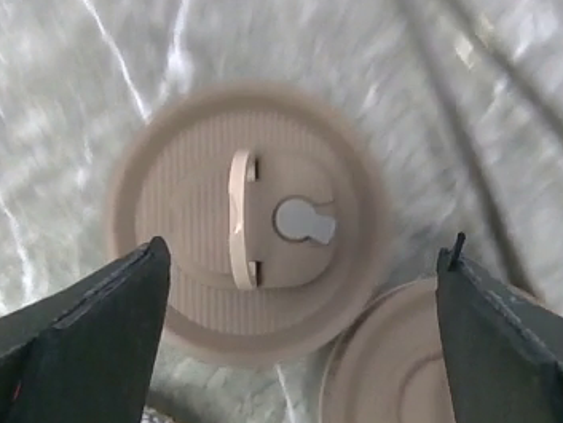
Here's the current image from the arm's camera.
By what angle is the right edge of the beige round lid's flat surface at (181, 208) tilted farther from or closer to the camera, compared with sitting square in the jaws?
Farther from the camera by 5 degrees.
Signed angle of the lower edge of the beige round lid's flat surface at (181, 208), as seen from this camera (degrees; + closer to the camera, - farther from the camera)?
6
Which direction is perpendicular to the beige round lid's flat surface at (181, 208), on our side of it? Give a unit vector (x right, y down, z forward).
[0.01, -0.09, -1.00]
